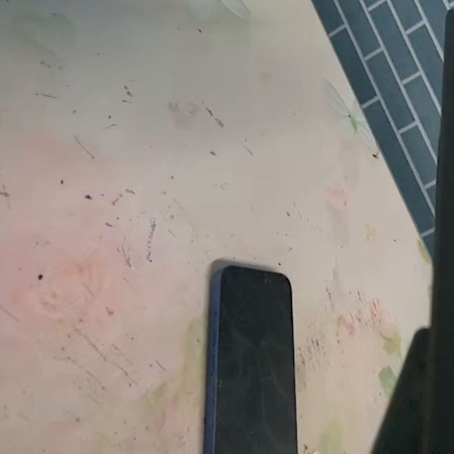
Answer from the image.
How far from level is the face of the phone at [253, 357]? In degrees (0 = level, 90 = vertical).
2 degrees
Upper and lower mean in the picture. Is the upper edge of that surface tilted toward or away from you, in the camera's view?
Away from me
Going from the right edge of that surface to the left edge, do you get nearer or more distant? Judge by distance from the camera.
Nearer
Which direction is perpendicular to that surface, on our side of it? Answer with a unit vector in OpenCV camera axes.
(0.65, -0.31, -0.70)
